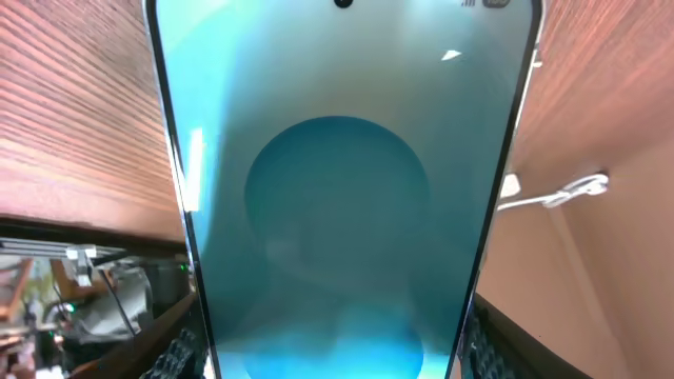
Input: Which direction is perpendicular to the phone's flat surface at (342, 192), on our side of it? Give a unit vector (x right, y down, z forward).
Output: x=-0.02, y=0.43, z=-0.90
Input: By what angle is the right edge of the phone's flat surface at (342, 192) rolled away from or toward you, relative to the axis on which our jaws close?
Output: 1 degree toward me.
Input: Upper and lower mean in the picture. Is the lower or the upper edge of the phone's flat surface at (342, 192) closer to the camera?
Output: The upper edge.
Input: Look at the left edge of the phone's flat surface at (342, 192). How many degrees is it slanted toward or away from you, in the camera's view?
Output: 0 degrees.
